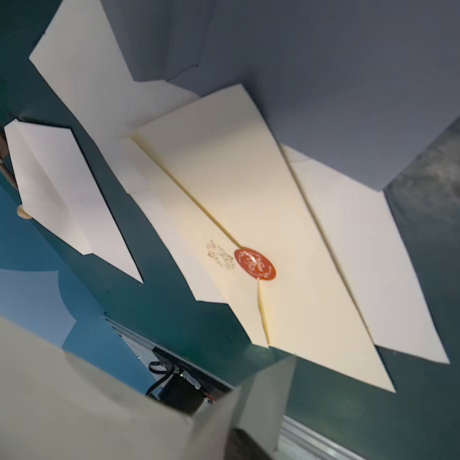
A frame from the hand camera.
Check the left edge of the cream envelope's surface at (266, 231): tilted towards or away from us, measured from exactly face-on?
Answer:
Away
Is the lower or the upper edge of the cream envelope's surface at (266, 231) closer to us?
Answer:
Upper
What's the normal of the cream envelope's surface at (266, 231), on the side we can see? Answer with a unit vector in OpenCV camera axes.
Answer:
[-0.52, 0.66, -0.54]
